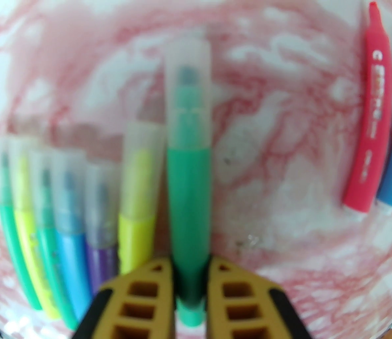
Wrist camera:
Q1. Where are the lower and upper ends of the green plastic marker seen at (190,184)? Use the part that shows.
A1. (193,326) and (187,38)

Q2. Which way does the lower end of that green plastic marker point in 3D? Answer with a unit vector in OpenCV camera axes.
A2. x=0.01, y=0.97, z=0.24

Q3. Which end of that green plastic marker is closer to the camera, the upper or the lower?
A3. Upper.

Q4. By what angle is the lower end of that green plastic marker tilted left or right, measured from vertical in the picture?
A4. Right by 1°.

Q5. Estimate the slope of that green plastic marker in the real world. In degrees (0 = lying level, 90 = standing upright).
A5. 0°.

